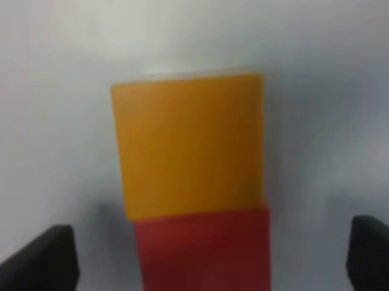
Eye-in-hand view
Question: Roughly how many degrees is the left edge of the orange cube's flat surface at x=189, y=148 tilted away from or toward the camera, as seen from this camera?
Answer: 2° toward

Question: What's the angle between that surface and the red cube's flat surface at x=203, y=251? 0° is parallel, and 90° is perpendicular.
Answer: 1°

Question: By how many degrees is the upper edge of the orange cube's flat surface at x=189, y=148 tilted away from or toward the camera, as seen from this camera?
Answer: 16° toward

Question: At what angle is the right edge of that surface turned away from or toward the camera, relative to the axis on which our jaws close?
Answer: 1° away

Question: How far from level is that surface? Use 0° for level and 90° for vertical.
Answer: 1°

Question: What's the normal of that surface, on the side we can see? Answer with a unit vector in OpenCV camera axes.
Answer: [0.05, 0.26, -0.96]

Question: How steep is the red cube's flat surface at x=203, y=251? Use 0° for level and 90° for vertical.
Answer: 2°

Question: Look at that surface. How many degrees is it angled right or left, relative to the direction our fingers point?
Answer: 1° right

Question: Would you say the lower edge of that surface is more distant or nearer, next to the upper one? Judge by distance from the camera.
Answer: more distant

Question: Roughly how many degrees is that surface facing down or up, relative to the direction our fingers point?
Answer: 6° up

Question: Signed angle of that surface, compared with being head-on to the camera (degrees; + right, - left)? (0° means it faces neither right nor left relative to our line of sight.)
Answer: 5

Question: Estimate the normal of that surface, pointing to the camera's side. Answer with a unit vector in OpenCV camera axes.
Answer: [0.05, 0.28, -0.96]

